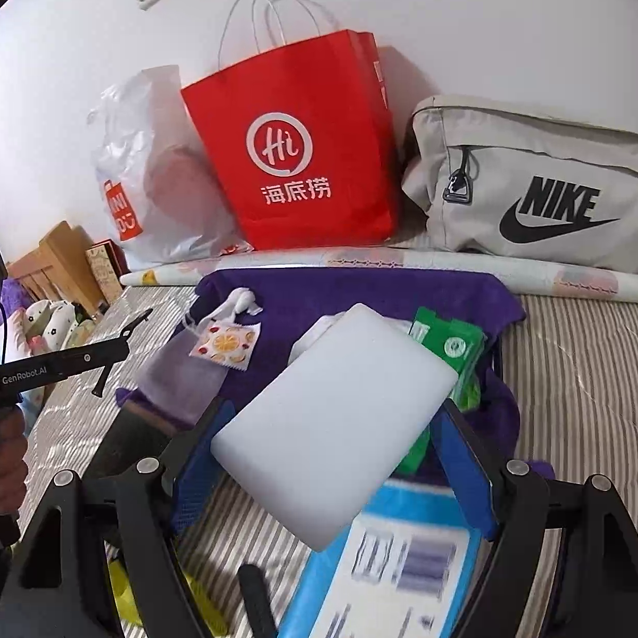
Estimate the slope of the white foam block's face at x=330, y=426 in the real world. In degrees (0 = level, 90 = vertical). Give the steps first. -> Normal (right, down, forward): [0.03, -0.54, -0.84]
Up: [-0.26, -0.67, -0.70]
Result: 20°
